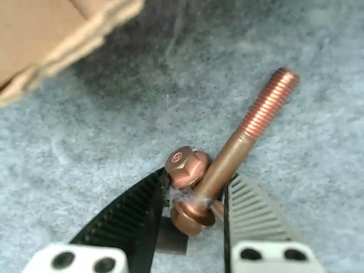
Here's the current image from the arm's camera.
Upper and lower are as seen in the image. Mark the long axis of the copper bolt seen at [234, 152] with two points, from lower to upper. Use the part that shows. [180, 230] and [291, 71]
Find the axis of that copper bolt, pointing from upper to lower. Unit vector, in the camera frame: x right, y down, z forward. x=-0.52, y=0.82, z=0.23
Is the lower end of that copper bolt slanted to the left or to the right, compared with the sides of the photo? To the left
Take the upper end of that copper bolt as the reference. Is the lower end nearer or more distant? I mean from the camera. More distant
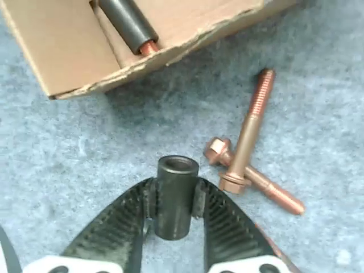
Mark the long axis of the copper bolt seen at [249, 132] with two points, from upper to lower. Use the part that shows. [269, 69] and [230, 192]
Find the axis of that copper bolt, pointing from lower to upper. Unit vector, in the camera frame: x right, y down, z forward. x=0.29, y=-0.96, z=-0.05
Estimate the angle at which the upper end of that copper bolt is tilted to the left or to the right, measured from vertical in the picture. 17° to the right
